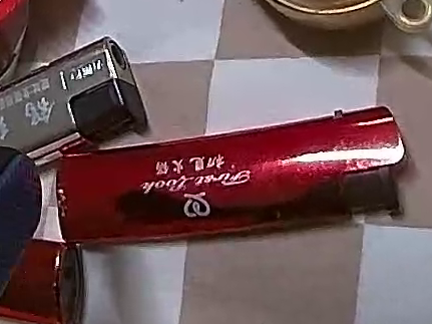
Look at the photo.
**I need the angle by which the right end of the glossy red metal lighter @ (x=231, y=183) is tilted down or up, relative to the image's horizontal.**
Up by 9°.

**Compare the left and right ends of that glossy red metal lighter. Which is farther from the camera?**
Left.

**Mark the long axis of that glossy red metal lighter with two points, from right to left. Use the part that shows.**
(x=405, y=151) and (x=57, y=204)

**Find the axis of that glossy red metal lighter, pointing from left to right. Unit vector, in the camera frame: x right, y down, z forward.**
[0.94, -0.16, -0.30]

